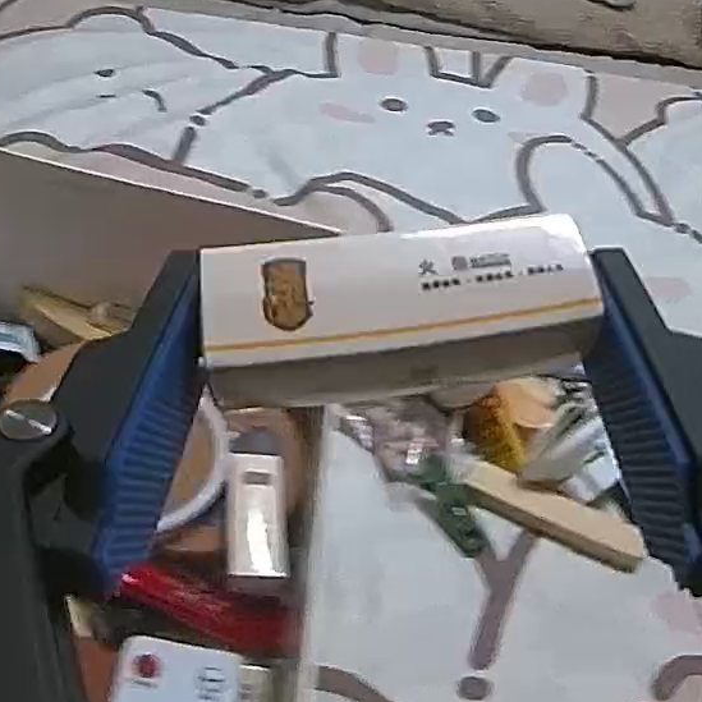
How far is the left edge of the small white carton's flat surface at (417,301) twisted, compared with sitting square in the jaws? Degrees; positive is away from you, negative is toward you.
4
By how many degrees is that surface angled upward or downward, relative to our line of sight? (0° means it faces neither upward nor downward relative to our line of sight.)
up by 30 degrees
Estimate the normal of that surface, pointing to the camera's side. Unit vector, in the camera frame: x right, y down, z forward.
(-0.10, -0.44, -0.89)
